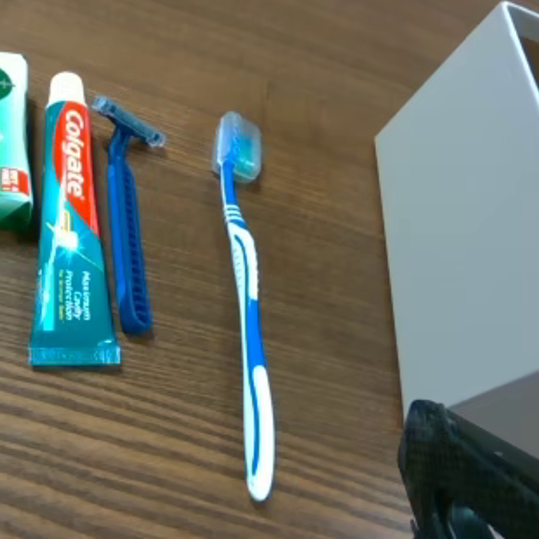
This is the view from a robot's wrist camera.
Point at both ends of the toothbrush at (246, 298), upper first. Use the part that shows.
(226, 112) and (266, 501)
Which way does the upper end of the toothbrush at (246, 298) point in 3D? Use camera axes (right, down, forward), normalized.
x=-0.11, y=-0.85, z=0.51
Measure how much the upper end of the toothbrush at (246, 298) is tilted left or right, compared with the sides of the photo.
Left by 6°
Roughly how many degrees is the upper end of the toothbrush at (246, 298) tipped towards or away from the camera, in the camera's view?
Away by 31°
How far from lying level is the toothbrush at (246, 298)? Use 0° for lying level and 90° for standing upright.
0°
